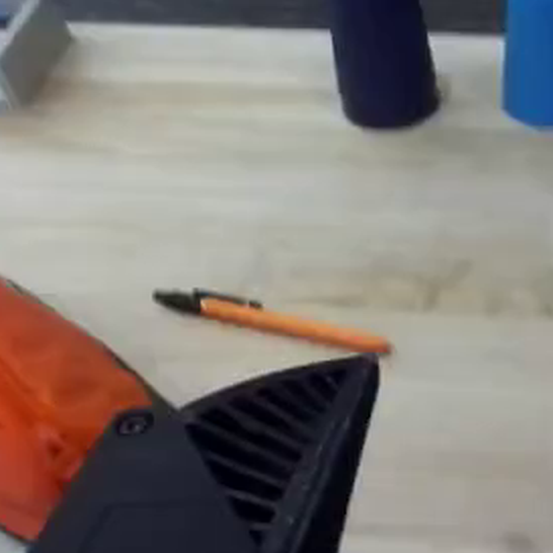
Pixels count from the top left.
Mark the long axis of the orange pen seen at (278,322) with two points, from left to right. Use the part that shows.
(154,292) and (391,349)
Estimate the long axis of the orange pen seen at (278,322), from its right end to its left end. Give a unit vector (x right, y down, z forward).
(-0.86, -0.20, 0.47)
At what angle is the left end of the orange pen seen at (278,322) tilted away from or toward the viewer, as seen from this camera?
away by 28 degrees
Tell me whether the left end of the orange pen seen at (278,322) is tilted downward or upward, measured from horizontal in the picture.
up
